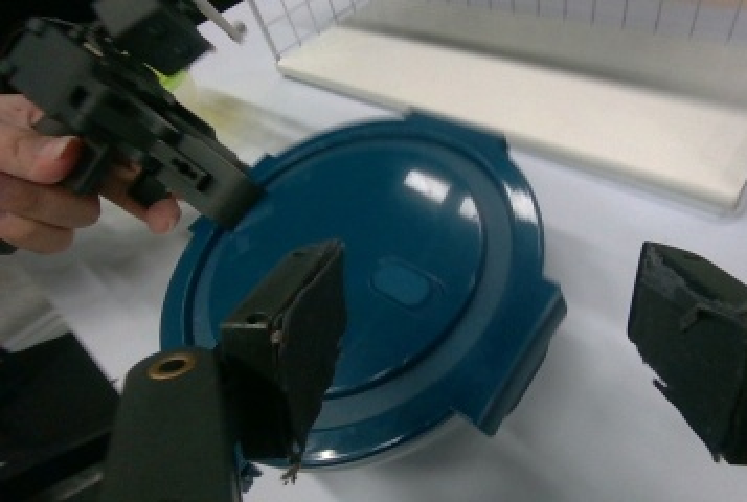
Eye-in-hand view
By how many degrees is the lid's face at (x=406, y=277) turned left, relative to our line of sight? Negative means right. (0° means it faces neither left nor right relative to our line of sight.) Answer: 22
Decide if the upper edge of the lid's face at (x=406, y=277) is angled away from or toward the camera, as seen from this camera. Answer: away
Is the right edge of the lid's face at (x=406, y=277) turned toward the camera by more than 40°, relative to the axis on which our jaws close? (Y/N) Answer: N
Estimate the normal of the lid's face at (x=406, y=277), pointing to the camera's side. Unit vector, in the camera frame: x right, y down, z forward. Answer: x=-0.37, y=-0.57, z=-0.74
